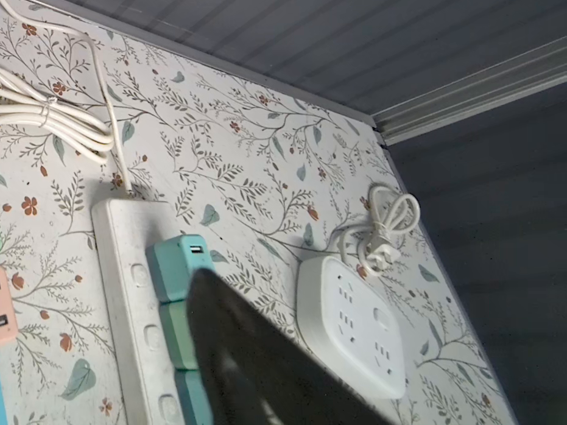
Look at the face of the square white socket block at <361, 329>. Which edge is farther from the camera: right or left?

the right edge

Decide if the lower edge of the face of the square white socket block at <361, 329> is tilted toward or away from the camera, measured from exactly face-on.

toward the camera

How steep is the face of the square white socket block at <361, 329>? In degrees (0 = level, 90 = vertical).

1 degree

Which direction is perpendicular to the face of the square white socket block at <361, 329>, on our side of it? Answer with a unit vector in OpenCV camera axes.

x=0.77, y=-0.32, z=-0.55

